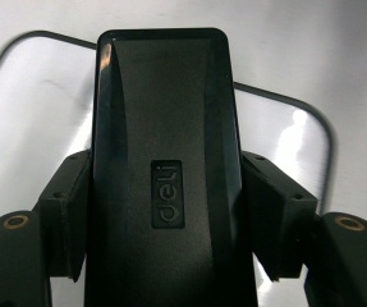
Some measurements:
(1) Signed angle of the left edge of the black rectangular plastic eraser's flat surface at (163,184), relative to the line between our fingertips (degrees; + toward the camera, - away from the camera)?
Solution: -1
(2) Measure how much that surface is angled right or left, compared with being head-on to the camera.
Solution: 4 deg right
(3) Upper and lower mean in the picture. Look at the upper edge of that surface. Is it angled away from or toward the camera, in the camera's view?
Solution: Away from the camera
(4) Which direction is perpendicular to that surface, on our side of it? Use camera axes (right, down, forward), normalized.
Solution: [0.13, -0.25, -0.96]
